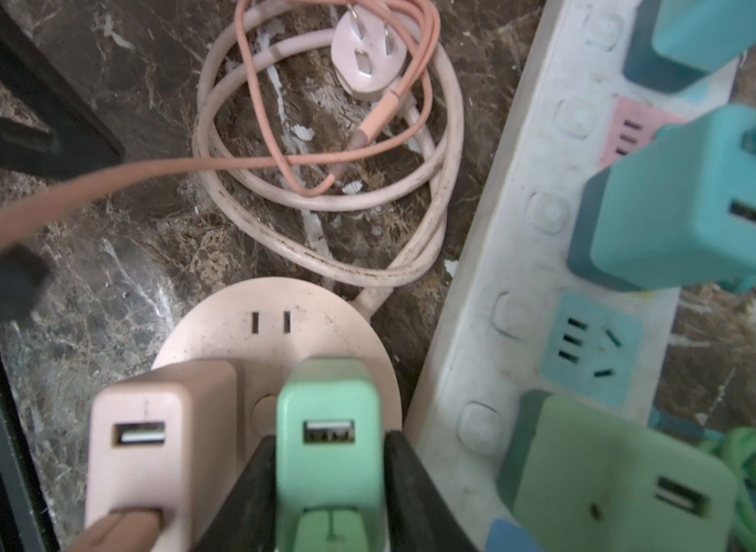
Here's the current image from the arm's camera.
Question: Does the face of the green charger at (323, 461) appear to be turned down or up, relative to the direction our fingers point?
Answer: Up.

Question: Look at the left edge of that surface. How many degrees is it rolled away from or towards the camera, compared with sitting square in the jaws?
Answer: Towards by 1°.

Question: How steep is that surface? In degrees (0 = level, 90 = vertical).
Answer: 3°.

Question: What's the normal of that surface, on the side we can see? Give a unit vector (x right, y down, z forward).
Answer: [0.18, -0.16, -0.97]

